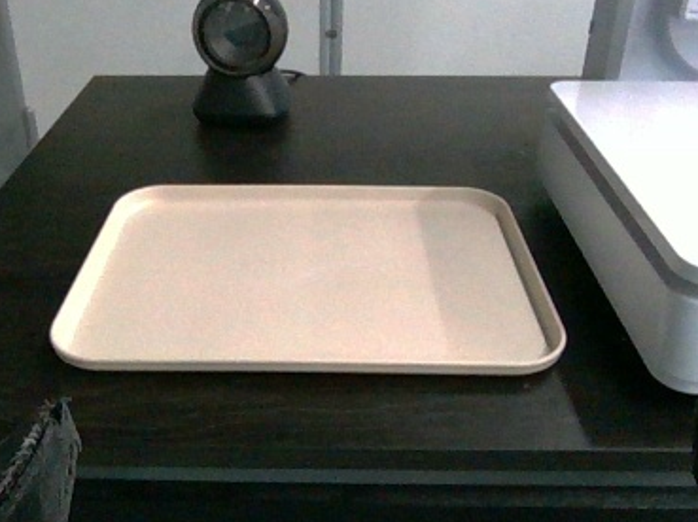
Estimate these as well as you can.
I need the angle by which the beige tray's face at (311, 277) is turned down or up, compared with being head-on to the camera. 57 degrees up
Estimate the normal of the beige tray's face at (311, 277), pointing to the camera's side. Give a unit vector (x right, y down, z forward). (0.01, -0.85, -0.53)
